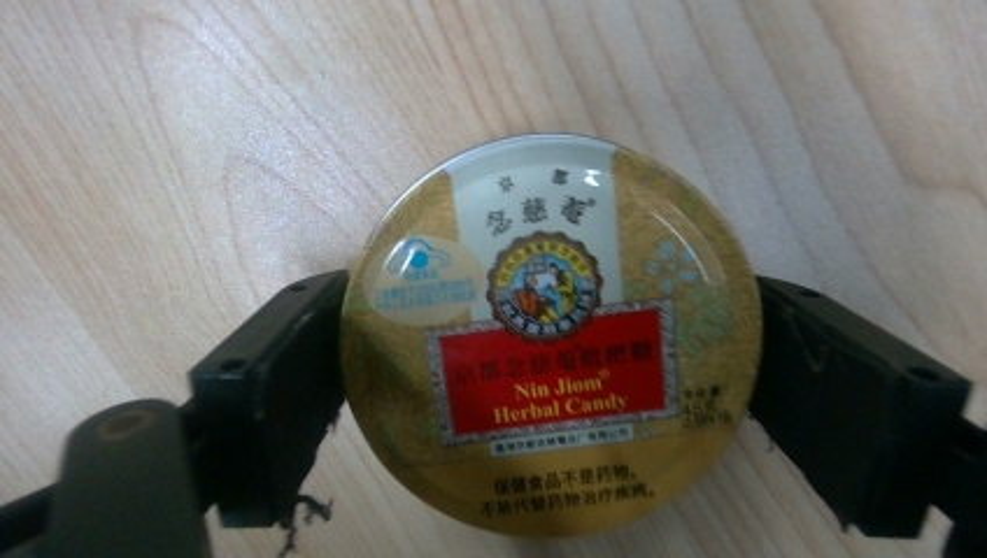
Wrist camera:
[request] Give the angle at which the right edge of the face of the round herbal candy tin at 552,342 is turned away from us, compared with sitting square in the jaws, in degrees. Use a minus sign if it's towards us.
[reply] 0
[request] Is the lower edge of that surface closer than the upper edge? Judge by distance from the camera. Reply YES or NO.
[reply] NO
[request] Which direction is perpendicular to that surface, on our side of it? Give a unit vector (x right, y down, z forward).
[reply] (0.01, 0.23, -0.97)
